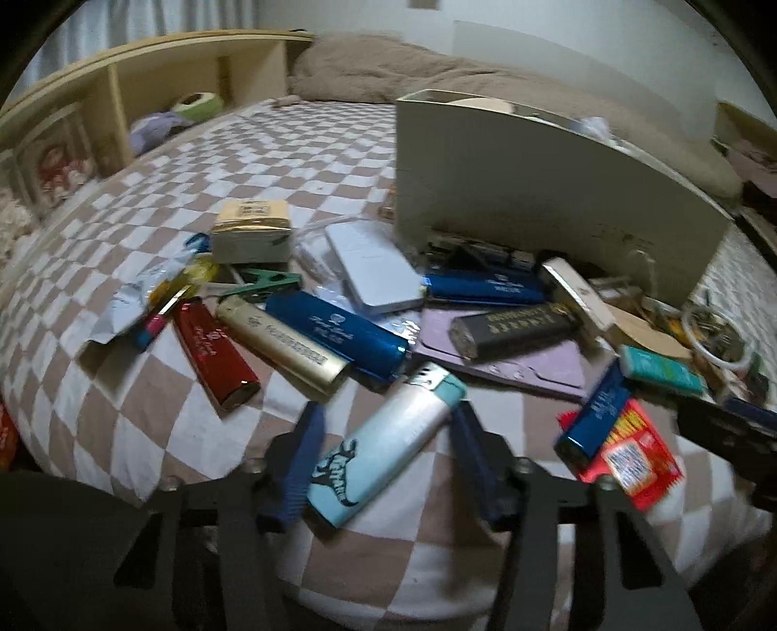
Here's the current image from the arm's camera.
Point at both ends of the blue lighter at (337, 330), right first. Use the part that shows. (404, 365) and (270, 293)
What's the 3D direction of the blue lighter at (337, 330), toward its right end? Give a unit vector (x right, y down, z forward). [0.86, 0.41, -0.31]
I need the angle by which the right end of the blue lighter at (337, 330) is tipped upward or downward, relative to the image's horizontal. downward by 28 degrees
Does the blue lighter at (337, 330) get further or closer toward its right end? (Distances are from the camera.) closer
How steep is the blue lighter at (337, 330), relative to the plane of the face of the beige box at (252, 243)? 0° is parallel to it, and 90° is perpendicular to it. 47 degrees
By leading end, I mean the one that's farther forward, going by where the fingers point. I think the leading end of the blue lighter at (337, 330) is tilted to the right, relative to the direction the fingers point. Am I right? no
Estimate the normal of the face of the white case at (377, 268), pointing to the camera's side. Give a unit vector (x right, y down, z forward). [0.15, -0.68, -0.71]
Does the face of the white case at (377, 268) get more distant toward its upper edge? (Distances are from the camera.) yes
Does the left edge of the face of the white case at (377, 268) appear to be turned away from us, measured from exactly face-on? no
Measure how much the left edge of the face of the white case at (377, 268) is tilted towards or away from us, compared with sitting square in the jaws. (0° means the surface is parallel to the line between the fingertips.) towards us by 7 degrees
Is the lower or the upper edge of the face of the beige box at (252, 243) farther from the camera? the lower edge
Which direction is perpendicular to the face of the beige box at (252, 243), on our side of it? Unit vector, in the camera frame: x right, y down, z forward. [0.30, 0.55, -0.78]
